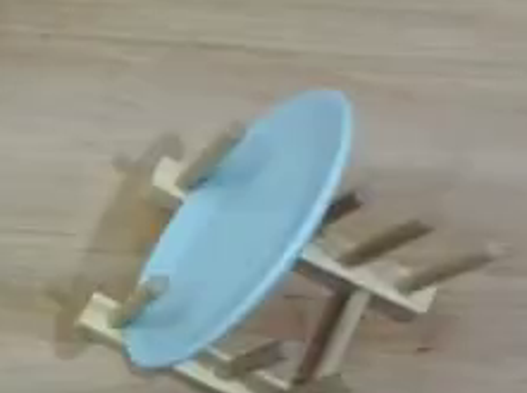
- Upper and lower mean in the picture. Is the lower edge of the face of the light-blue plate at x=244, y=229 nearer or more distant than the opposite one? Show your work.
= Normal (right, down, forward): x=-0.78, y=-0.52, z=-0.35
Result: Nearer
